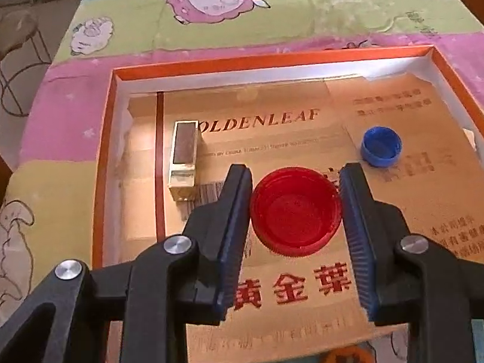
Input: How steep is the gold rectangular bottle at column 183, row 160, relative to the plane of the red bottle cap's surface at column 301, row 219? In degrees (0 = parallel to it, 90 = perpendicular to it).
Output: 31 degrees.
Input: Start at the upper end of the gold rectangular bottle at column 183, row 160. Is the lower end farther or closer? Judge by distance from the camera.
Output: Closer.
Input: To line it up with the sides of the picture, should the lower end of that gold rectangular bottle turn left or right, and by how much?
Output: Turn it right by 4 degrees.
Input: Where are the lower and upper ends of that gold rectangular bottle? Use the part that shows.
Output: column 181, row 201 and column 187, row 120
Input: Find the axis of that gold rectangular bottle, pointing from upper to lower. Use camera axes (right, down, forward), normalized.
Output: (0.04, 0.84, -0.54)
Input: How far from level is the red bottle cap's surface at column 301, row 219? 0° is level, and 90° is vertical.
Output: 30 degrees.
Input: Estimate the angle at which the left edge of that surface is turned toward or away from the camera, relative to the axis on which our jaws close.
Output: Toward the camera by 5 degrees.
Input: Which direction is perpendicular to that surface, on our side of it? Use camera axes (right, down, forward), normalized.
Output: (-0.04, -0.02, -1.00)
